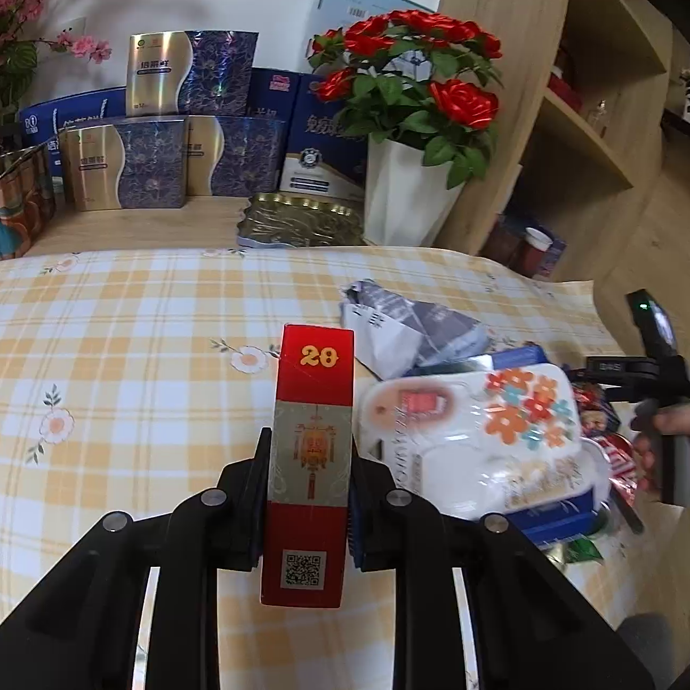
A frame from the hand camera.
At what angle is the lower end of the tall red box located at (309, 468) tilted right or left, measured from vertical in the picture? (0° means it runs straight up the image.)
4° left.

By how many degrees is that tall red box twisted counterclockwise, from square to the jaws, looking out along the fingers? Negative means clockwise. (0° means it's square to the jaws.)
-5

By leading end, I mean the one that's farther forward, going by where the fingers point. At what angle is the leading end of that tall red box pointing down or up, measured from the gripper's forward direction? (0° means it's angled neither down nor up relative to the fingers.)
56° up.

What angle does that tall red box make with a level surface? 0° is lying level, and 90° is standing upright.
25°.

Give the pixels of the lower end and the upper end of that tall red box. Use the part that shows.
(299, 608) and (318, 325)

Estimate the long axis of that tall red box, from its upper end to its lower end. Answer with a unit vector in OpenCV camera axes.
x=-0.03, y=0.94, z=-0.34

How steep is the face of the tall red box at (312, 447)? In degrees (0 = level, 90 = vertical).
26°.

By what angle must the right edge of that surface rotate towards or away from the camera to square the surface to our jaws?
0°.

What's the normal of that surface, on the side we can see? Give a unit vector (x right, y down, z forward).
x=0.13, y=-0.35, z=-0.93

